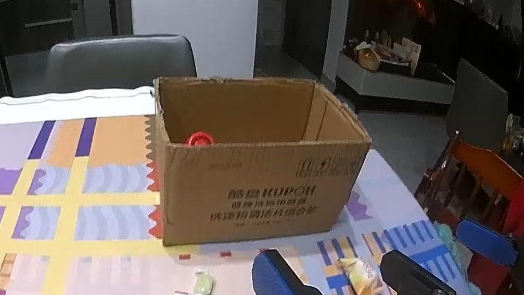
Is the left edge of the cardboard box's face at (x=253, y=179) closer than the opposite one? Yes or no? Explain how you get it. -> Normal (right, down, forward): [0.29, 0.60, -0.74]
Result: Yes
